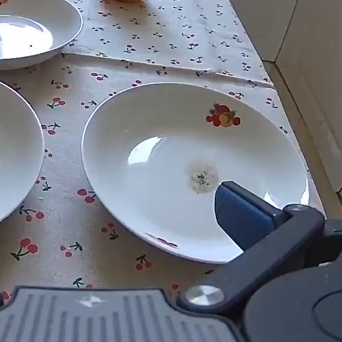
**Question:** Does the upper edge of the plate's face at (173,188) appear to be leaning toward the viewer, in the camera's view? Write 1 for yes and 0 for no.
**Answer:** 0

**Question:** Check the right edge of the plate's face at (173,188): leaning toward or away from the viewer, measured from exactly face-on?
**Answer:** Away from the viewer

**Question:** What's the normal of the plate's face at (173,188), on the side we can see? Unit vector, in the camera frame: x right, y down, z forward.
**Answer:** [0.25, -0.66, -0.71]

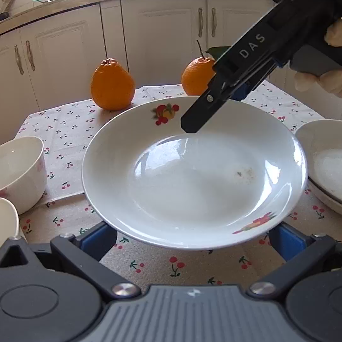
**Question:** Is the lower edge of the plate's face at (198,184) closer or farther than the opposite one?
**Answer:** Closer

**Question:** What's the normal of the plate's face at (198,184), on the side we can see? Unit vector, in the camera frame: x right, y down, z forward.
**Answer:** [-0.07, -0.71, -0.70]

